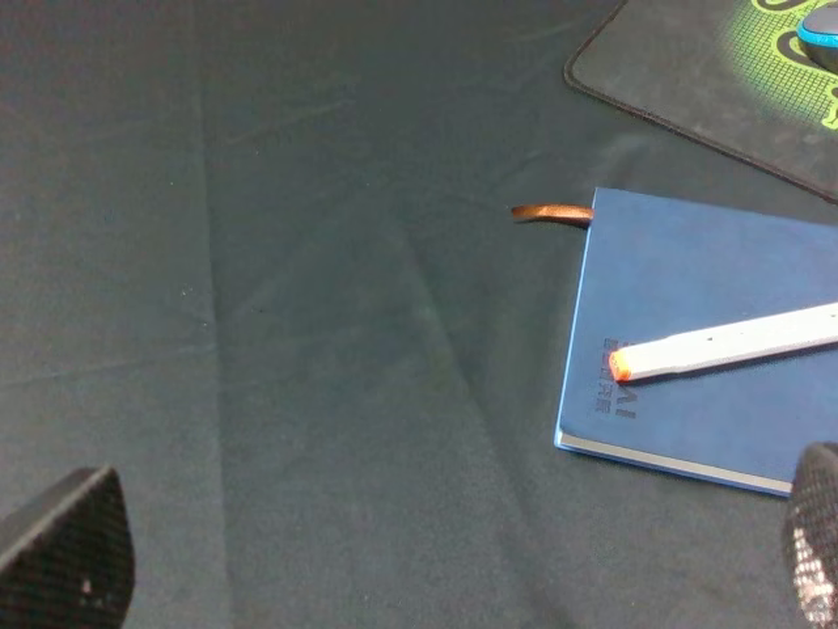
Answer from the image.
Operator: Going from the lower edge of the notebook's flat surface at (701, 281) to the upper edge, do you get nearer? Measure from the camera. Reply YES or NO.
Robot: NO
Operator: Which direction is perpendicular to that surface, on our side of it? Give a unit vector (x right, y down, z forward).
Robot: (0.00, -0.53, -0.85)
